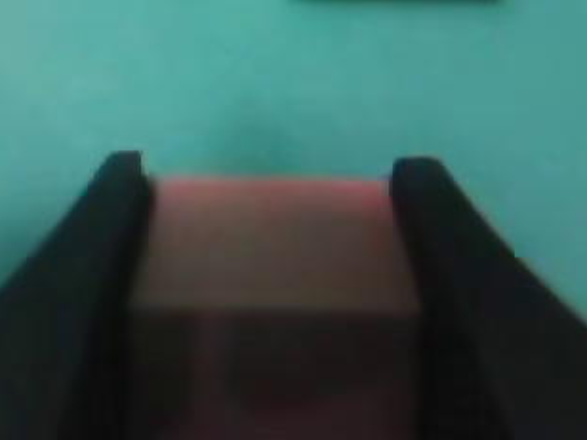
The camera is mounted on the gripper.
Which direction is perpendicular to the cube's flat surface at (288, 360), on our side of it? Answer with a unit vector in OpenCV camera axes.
(0.03, 0.36, -0.93)
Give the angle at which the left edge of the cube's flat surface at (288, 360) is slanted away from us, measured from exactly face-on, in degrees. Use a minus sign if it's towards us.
-2
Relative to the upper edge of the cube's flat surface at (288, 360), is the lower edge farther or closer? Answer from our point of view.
farther
